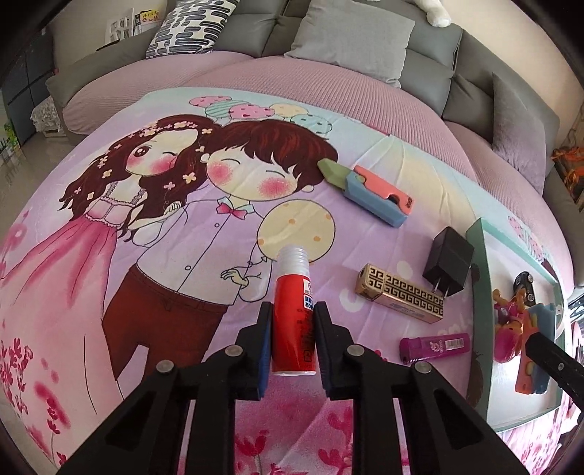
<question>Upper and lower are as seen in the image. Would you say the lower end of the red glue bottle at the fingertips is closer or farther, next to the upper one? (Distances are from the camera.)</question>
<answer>Closer.</answer>
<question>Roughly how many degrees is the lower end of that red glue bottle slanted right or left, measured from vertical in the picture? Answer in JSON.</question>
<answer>{"direction": "right", "degrees": 1}</answer>
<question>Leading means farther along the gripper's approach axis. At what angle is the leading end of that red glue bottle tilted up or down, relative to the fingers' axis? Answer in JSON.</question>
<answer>{"direction": "up", "degrees": 38}</answer>
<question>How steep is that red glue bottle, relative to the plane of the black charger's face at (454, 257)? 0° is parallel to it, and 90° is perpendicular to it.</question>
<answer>13°.</answer>
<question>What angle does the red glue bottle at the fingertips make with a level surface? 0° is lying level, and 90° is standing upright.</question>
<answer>7°.</answer>
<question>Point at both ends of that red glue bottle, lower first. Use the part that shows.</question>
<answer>(293, 376) and (292, 244)</answer>
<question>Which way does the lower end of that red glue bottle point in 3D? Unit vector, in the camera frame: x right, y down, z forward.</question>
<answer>[0.01, 0.76, -0.65]</answer>
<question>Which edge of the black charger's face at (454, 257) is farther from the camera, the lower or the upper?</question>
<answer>Upper.</answer>
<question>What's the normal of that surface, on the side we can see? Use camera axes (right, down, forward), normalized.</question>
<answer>[0.01, -0.46, -0.89]</answer>
